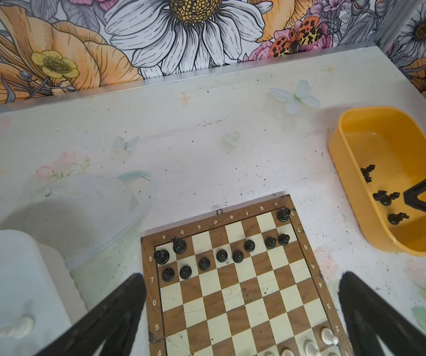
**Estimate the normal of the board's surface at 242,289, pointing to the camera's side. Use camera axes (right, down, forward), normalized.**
(-0.03, -0.42, -0.90)

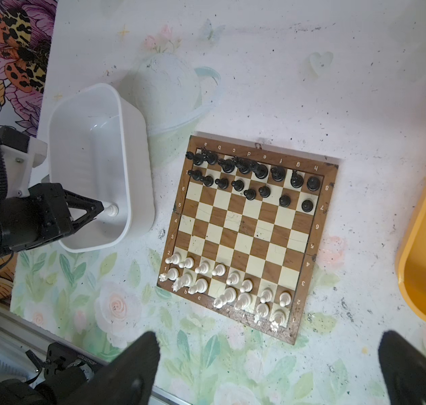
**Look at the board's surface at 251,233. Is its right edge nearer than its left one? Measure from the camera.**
Yes.

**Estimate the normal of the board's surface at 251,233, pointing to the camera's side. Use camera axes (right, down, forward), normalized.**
(-0.50, -0.07, -0.86)

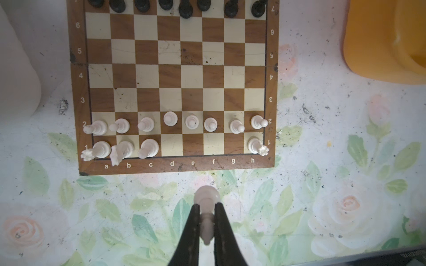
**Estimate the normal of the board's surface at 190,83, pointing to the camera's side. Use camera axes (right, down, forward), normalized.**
(0.11, 0.11, -0.99)

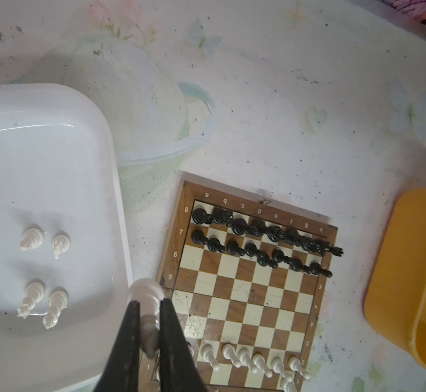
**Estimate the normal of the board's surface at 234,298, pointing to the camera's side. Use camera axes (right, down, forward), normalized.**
(0.48, 0.05, -0.88)

